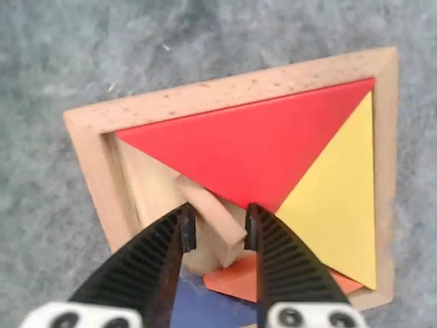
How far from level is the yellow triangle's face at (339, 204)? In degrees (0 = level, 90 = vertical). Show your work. Normal (right, down, forward): [0.13, 0.31, -0.94]
Up: [0.14, 0.29, -0.95]
Result: 1°
